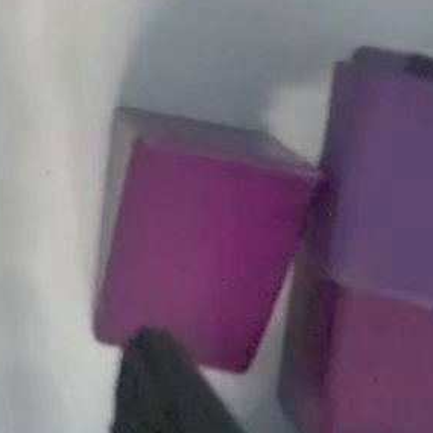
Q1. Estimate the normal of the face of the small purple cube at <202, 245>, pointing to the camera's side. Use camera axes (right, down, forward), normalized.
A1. [0.05, 0.71, -0.70]

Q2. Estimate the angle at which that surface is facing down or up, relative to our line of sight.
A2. 47 deg down

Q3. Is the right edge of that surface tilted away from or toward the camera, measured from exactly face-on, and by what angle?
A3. 3 deg away

